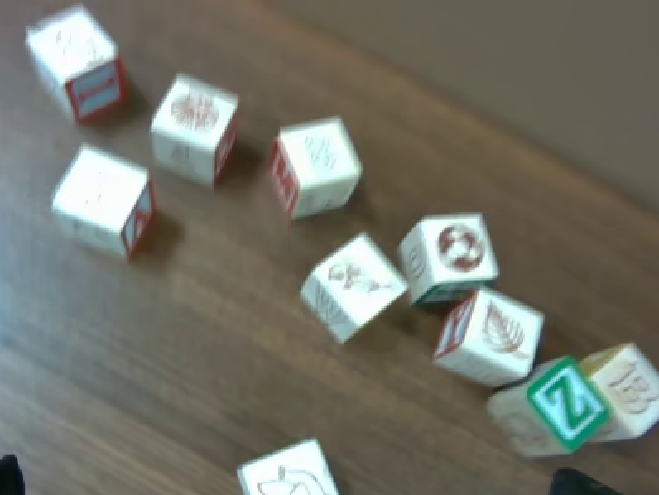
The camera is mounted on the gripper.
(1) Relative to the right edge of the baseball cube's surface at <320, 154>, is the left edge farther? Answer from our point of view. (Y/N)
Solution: N
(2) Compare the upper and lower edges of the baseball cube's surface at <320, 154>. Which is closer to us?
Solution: lower
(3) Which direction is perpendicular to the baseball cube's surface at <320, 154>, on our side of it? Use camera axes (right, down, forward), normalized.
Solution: (0.27, -0.37, -0.89)
